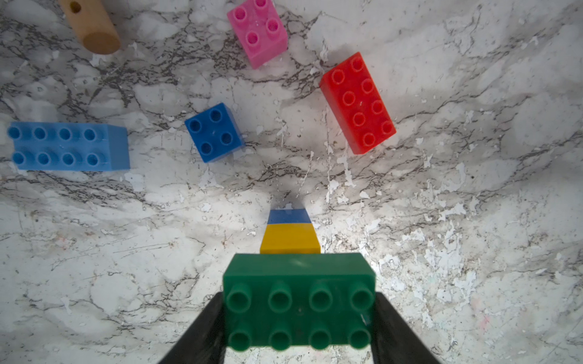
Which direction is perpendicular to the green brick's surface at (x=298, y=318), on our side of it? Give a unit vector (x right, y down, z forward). [-0.04, 0.16, -0.99]
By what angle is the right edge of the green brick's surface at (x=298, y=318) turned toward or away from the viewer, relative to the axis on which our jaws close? toward the viewer by 1°
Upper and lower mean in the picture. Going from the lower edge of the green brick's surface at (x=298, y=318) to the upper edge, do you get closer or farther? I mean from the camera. closer
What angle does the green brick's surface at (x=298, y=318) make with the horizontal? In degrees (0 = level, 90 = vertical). 6°
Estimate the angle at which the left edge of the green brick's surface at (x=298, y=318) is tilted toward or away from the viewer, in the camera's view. 0°
